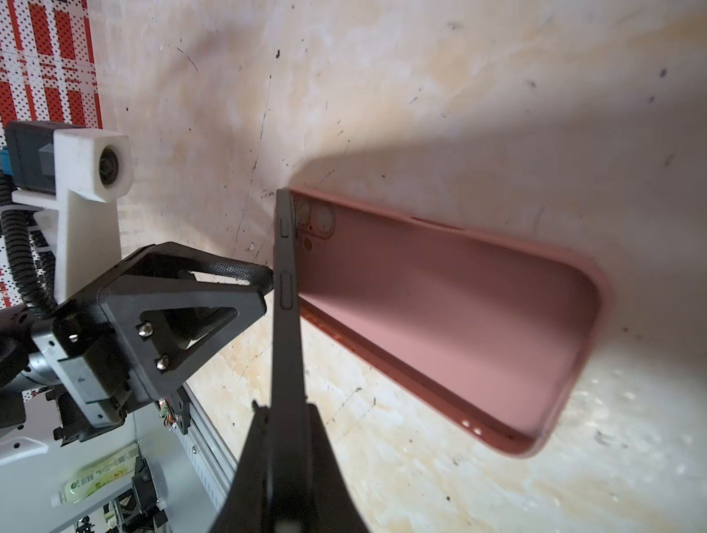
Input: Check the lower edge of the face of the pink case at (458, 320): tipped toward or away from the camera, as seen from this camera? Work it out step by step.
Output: Normal (right, down, forward): (-0.60, 0.20, -0.78)
Result: away
